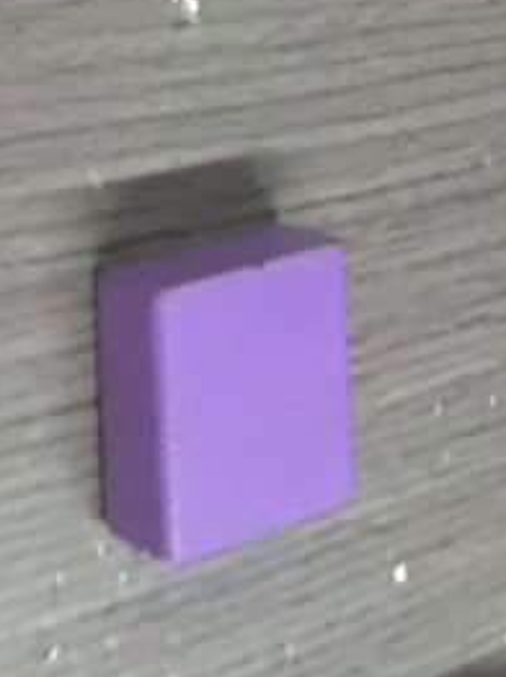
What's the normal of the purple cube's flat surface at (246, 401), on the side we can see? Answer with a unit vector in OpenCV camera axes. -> (0.55, 0.21, -0.81)
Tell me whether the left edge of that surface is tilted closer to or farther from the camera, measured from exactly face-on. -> closer
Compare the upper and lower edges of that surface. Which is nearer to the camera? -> upper
